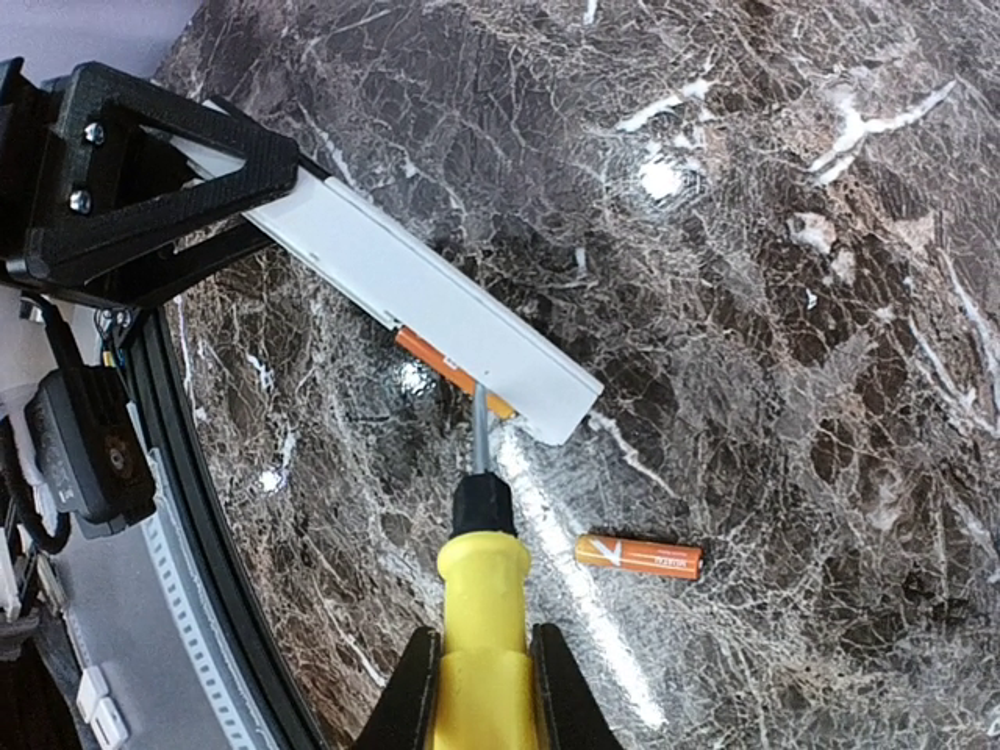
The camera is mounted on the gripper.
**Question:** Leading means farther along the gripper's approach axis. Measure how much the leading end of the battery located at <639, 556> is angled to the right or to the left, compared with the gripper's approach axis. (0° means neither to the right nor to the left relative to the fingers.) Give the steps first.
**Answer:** Ends: left <576, 545>; right <702, 566>
Axis, right to left (right, down, forward): [-0.88, -0.06, 0.47]
Fingers: [-0.02, -0.43, 0.90]
Result: left by 62°

